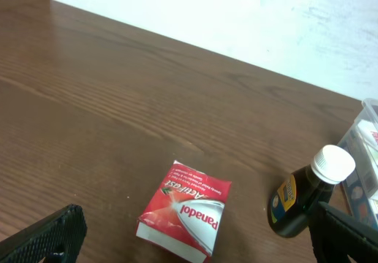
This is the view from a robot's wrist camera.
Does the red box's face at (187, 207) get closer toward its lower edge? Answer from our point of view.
yes
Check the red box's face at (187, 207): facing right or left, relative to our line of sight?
right
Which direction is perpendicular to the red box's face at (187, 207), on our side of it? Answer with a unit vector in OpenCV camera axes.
[0.16, -0.68, -0.71]
